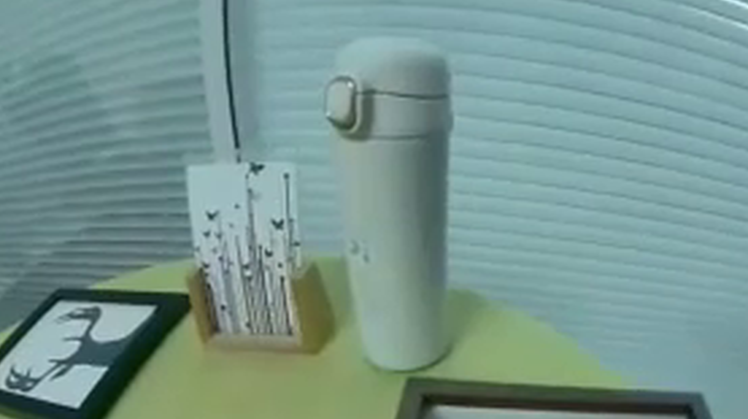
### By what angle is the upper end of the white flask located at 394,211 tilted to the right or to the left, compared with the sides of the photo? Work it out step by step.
Ends: upper 392,39; lower 410,370
Result: left by 3 degrees

